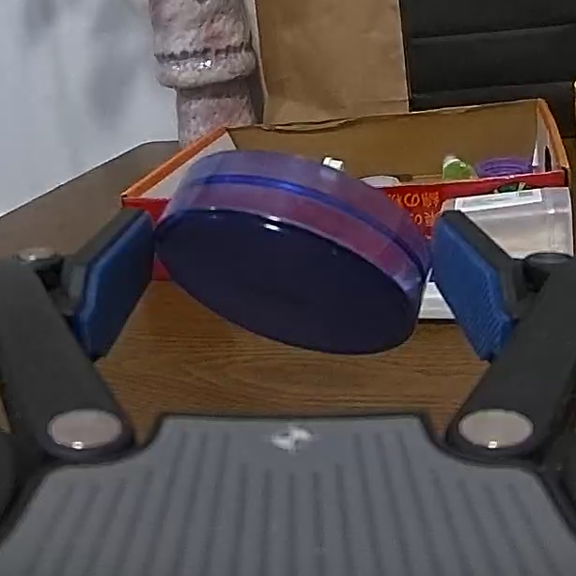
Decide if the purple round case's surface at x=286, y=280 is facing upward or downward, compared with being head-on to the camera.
downward
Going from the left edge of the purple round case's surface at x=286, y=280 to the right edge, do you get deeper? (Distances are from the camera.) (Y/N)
N
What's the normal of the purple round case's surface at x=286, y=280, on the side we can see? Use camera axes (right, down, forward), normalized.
[-0.28, 0.75, -0.59]
